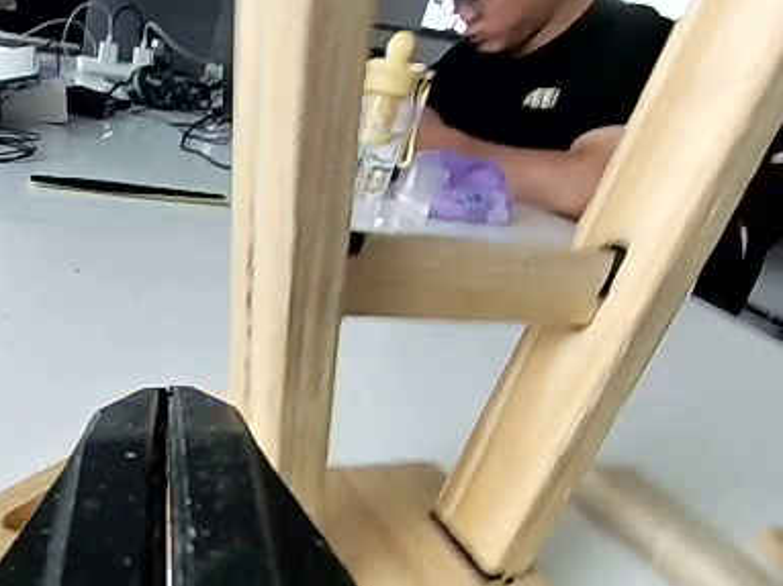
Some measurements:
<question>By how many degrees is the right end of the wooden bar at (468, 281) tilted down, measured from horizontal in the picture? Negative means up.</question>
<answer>3</answer>
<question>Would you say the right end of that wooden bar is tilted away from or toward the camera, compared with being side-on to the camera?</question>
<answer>away</answer>
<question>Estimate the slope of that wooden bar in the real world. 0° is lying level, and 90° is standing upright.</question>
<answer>1°</answer>
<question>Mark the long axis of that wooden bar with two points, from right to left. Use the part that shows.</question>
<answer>(611, 289) and (346, 274)</answer>
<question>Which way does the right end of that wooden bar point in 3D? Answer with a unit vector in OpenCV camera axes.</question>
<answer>x=0.78, y=0.06, z=0.62</answer>
